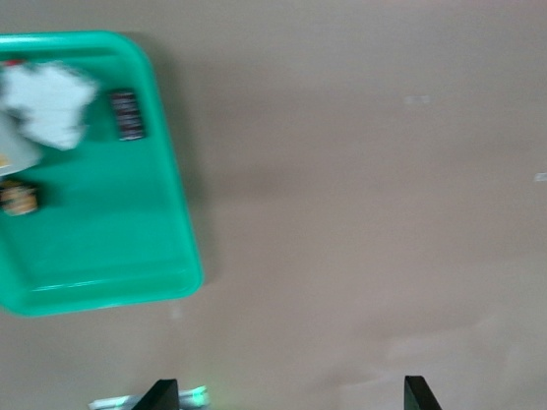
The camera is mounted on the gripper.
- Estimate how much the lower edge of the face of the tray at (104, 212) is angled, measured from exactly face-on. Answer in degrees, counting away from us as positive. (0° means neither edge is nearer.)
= 30
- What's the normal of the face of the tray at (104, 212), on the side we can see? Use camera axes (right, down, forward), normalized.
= [0.04, 0.45, -0.89]
